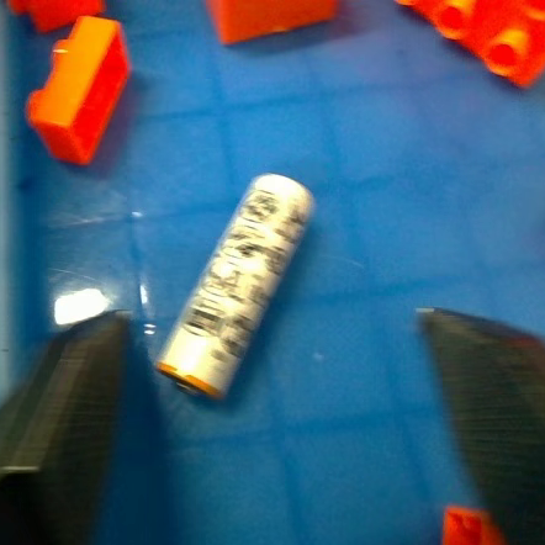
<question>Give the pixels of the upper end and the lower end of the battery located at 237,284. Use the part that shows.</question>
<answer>289,178 and 186,388</answer>
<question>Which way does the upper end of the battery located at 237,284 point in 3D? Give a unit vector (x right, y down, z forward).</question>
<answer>[0.39, -0.84, 0.37]</answer>
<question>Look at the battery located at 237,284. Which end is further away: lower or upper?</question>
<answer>Upper.</answer>
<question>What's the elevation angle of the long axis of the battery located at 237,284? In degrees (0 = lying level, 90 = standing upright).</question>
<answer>2 degrees.</answer>
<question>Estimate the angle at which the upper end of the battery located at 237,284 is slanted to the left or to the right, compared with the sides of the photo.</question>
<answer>Right by 26 degrees.</answer>
